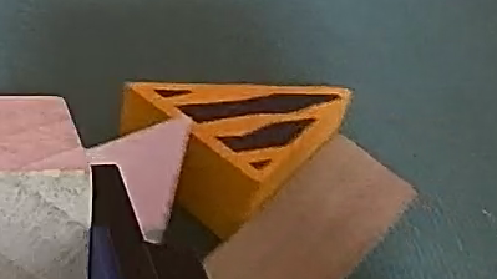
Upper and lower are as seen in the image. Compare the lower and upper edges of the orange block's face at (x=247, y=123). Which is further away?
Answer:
the upper edge
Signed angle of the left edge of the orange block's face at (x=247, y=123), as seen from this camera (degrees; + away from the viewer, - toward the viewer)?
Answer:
-15
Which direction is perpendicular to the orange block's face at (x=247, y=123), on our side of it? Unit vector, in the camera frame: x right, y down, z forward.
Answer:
[0.20, -0.62, -0.76]
